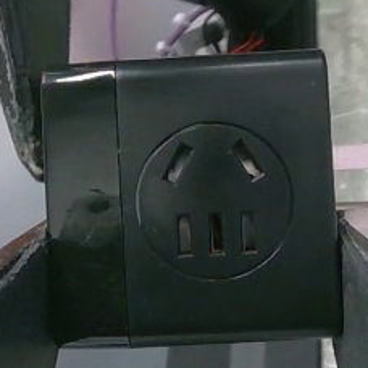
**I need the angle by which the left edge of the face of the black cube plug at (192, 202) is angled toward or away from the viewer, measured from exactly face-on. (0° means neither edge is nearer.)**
Away by 6°.

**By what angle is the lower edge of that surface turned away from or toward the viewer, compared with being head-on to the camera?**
Away by 1°.

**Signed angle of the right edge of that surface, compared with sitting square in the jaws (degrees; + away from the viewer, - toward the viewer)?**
-2

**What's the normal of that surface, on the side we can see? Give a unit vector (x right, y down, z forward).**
(-0.11, 0.00, -0.99)

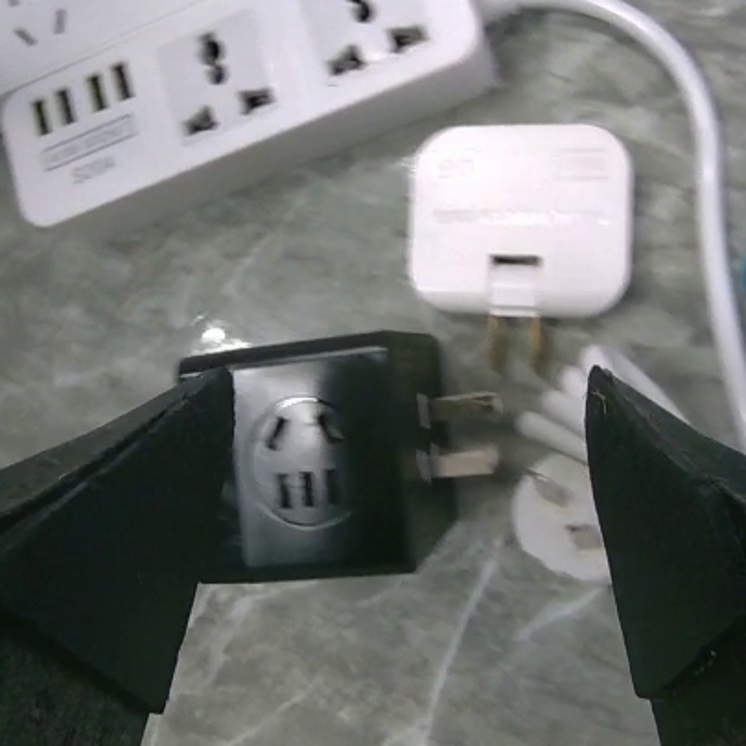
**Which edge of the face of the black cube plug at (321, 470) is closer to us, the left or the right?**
Right.

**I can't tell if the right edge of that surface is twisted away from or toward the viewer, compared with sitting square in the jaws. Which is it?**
Toward.

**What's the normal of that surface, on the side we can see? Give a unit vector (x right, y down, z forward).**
(-0.25, 0.02, -0.97)

